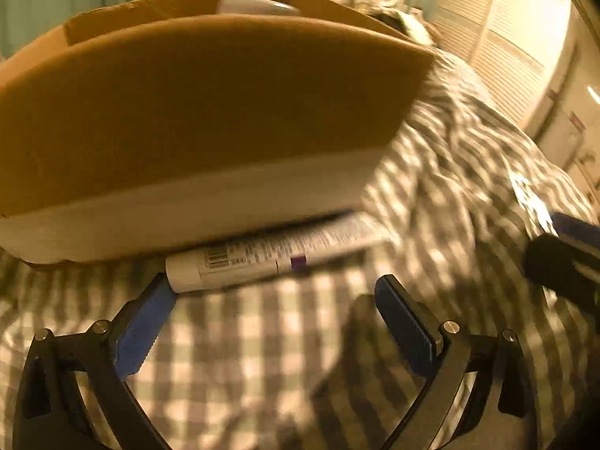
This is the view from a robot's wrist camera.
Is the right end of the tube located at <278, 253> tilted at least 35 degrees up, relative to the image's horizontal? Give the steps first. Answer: Ends: right <388, 221>; left <166, 277>
Result: no
